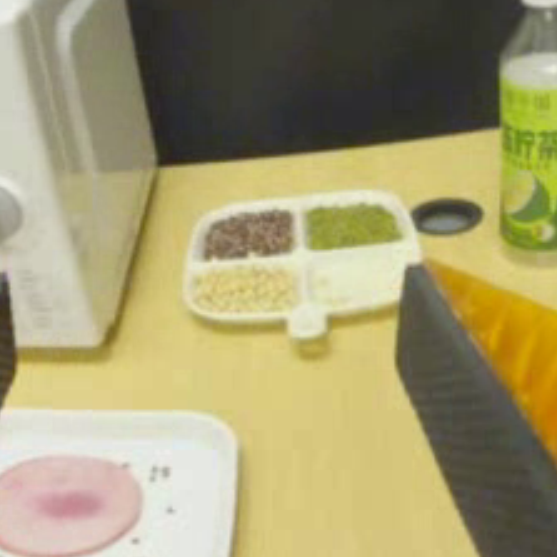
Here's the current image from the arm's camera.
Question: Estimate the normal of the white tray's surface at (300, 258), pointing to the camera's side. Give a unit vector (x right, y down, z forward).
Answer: (-0.12, -0.78, -0.61)

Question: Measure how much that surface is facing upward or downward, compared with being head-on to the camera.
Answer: Upward by 54 deg.

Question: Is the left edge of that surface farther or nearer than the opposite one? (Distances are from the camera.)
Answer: Farther.

